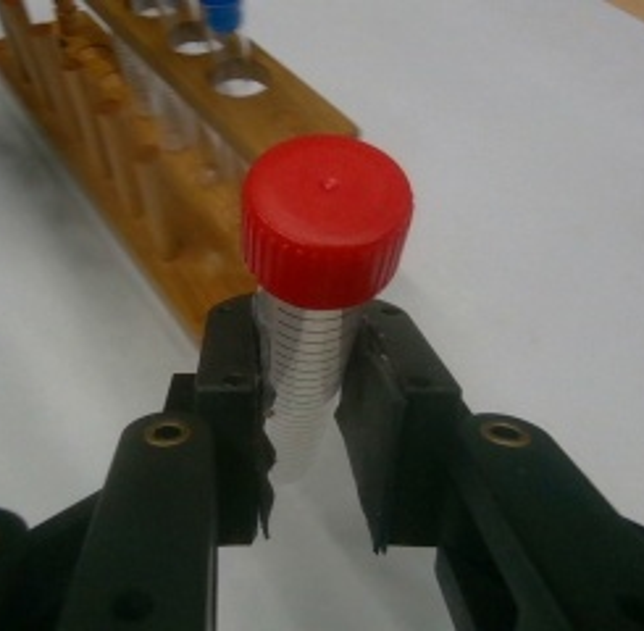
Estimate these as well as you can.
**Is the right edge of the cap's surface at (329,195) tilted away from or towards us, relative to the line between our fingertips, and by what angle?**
2 degrees away

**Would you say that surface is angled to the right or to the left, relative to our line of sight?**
Right

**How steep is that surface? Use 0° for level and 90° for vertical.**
4 degrees

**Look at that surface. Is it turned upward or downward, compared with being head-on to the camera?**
Up

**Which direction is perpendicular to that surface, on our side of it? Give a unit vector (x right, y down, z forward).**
[0.15, -0.48, -0.86]

